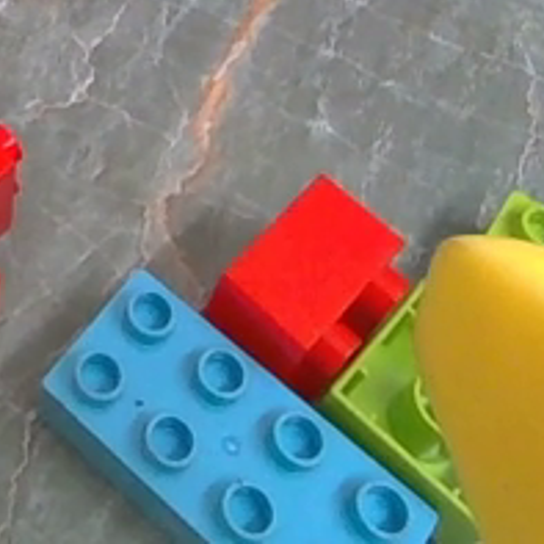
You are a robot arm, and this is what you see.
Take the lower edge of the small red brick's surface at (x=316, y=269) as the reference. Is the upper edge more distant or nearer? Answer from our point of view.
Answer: More distant.
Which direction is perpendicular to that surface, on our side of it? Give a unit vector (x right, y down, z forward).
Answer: (0.21, -0.36, -0.91)
